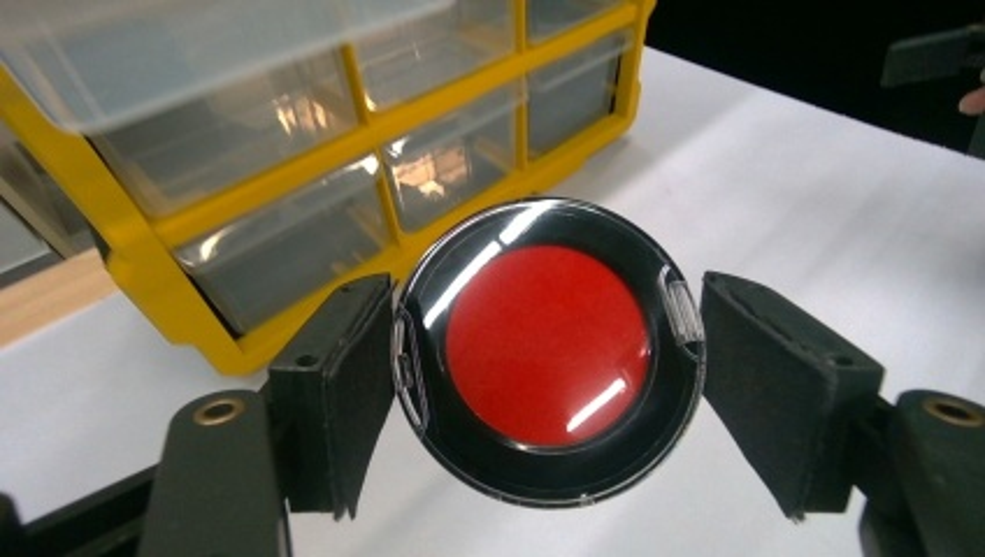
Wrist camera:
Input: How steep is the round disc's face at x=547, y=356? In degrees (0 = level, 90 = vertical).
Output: 26°
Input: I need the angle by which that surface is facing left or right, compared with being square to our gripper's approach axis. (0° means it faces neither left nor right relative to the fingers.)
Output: 0°
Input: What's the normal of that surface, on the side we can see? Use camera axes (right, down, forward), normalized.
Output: x=0.00, y=-0.27, z=-0.96
